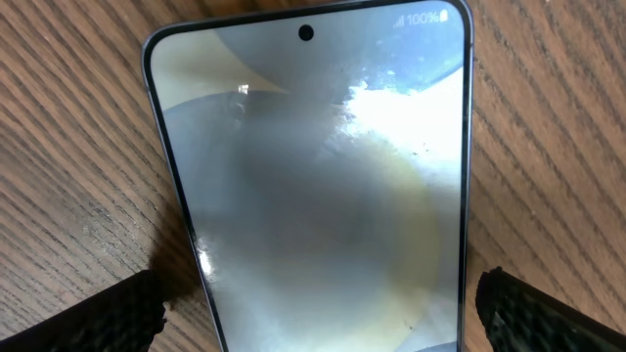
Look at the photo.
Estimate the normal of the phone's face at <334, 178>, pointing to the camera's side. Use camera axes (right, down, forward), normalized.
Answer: (0.07, 0.31, -0.95)
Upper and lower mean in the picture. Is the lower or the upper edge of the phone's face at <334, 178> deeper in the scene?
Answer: the lower edge
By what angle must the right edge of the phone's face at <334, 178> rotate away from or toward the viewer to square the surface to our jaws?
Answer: turn it 4 degrees toward the viewer
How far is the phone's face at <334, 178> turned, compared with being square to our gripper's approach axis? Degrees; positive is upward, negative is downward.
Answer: 8
